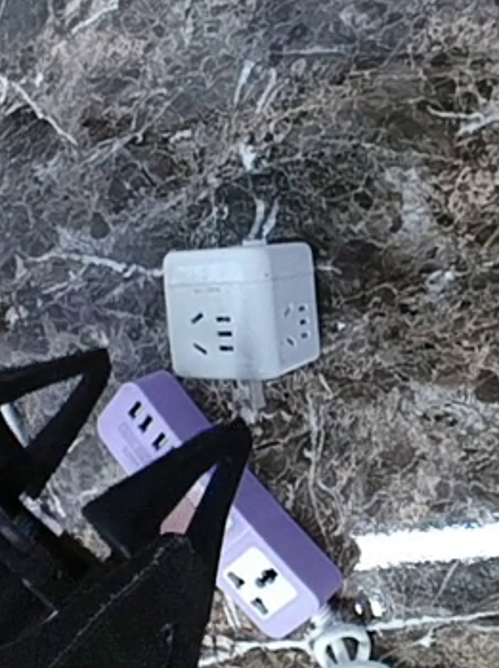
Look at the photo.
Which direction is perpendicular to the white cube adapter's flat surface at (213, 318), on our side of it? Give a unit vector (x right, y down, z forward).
x=-0.53, y=0.15, z=-0.84
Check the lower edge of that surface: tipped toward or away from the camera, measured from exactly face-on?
Away.
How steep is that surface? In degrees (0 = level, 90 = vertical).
0 deg.
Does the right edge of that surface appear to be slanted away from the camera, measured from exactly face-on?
No.
